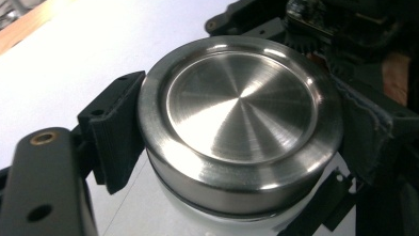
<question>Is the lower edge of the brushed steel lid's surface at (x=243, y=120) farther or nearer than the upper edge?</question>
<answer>nearer</answer>
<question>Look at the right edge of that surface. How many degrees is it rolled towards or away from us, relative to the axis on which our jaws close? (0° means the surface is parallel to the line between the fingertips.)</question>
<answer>0 degrees</answer>
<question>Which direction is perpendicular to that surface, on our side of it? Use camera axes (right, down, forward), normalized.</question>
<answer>(-0.04, -0.55, -0.83)</answer>
